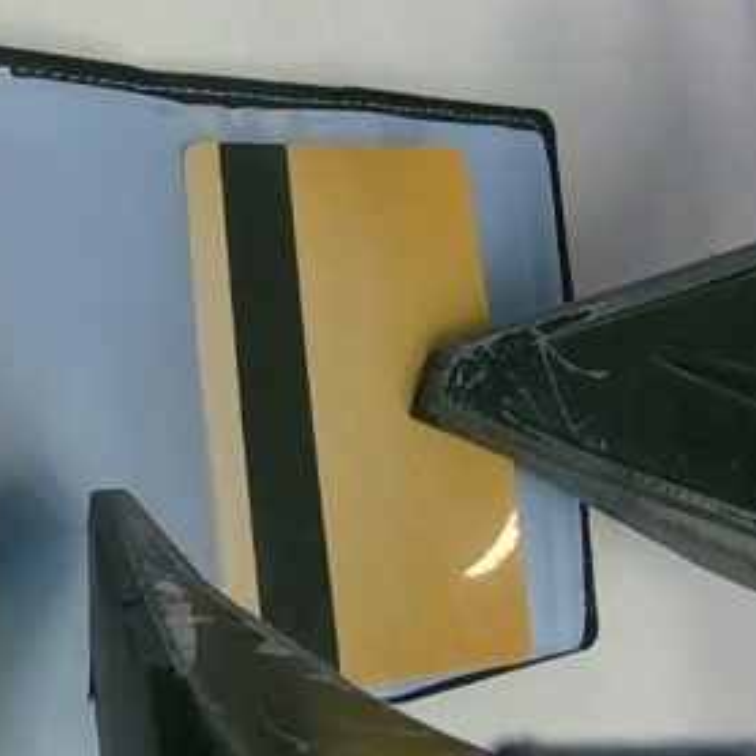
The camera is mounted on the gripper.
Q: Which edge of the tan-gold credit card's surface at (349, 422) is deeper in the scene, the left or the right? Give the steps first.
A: Normal (right, down, forward): (0.73, -0.05, -0.68)
Result: the right edge
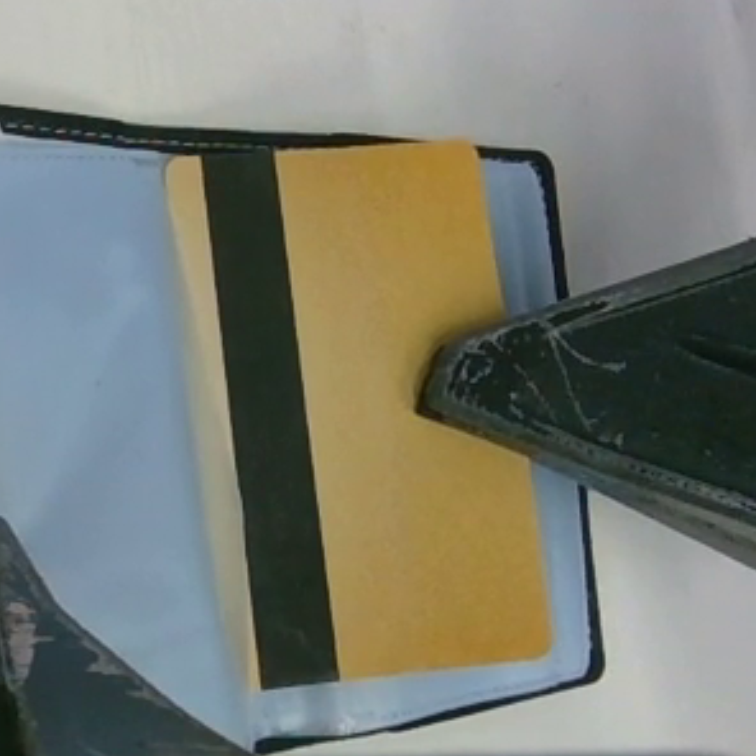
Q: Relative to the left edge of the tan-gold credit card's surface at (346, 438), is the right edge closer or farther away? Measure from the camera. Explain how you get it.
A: Normal (right, down, forward): (0.55, -0.09, -0.83)
Result: farther away
